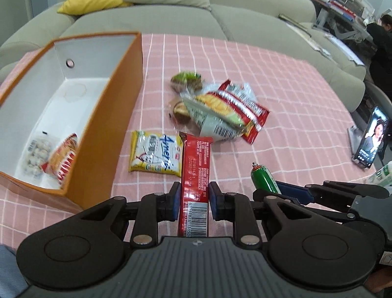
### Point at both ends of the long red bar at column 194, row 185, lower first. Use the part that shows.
column 191, row 237 and column 198, row 133

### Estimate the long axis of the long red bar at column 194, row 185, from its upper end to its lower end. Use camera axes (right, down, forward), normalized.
[-0.06, 0.90, -0.42]

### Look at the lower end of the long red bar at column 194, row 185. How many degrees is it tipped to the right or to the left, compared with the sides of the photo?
4° left

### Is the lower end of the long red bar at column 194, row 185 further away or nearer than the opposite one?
nearer

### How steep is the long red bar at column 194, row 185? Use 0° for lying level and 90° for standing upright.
7°

